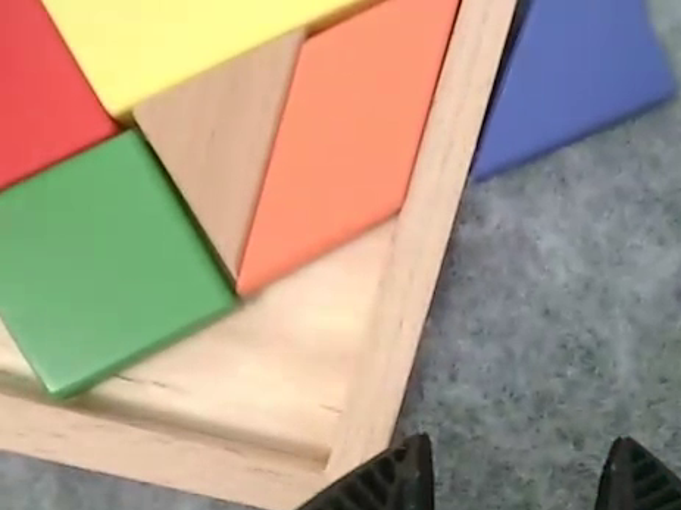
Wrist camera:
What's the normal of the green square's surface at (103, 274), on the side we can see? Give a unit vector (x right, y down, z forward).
x=0.00, y=-0.10, z=-1.00
